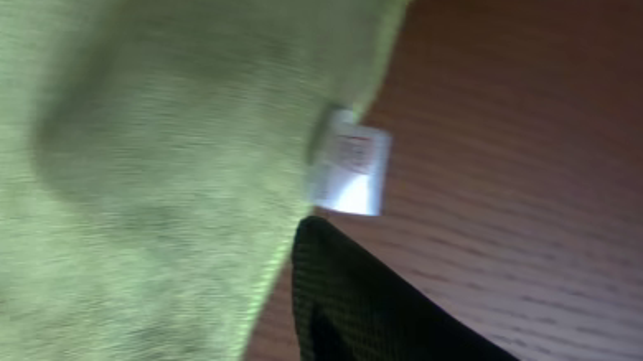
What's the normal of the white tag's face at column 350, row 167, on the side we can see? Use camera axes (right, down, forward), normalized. x=0.35, y=0.43, z=-0.83
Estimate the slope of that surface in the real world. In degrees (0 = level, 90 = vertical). 1°.
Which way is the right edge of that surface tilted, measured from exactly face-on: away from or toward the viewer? Away from the viewer.
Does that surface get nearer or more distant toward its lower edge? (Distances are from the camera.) More distant.
